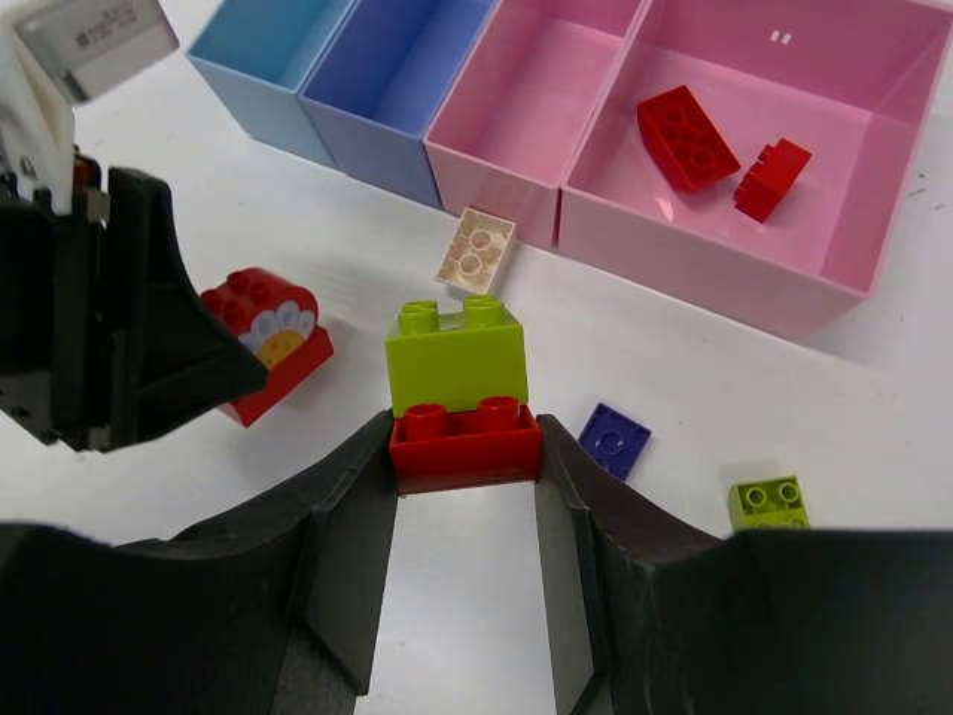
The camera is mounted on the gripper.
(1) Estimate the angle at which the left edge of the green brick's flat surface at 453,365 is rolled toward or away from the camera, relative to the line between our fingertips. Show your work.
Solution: Normal (right, down, forward): [0.05, 0.13, -0.99]
Line between the fingertips: [1.00, 0.00, -0.03]
Result: 5° toward the camera.
